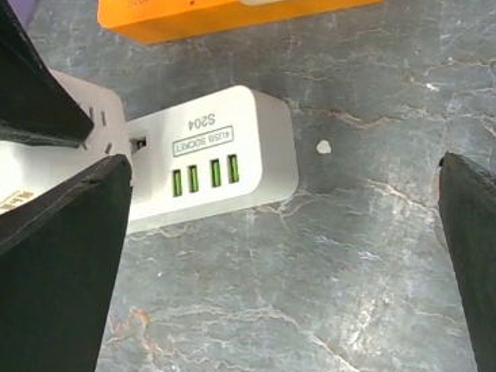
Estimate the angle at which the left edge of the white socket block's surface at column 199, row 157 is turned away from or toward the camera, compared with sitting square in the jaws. 29 degrees away
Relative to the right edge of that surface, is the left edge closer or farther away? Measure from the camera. Farther away
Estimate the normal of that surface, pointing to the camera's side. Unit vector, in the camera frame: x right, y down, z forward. x=-0.55, y=-0.07, z=-0.83
